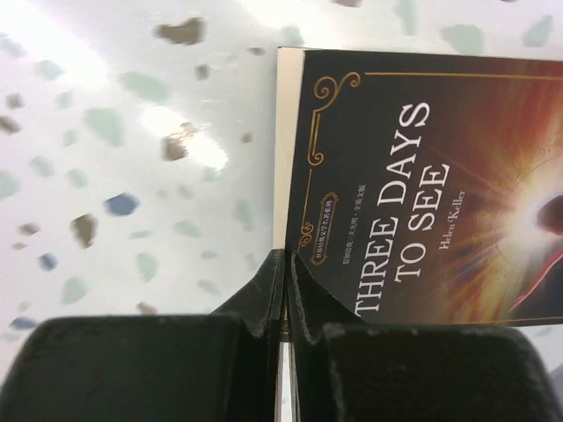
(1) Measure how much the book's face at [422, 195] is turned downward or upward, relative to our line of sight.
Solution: 22 deg downward.
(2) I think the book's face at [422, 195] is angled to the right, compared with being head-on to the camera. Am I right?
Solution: Yep.
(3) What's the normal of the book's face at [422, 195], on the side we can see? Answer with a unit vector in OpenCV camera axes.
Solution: (0.08, 0.37, -0.93)
